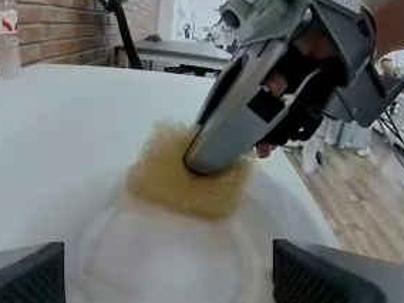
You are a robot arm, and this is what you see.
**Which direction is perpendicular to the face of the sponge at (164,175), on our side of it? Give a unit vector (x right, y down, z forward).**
[0.15, -0.11, -0.98]

